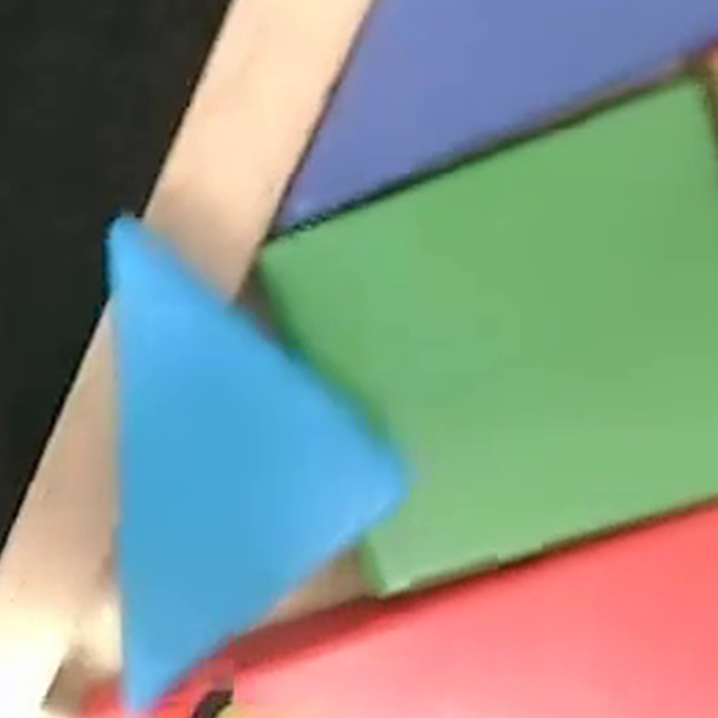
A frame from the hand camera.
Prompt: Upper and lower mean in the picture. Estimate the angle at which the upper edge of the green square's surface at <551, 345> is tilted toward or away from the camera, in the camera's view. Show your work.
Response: Normal (right, down, forward): x=0.12, y=0.17, z=-0.98
Result: toward by 10°

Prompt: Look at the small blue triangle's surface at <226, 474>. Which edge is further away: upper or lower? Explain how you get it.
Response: Normal (right, down, forward): x=0.04, y=0.20, z=-0.98
Result: lower

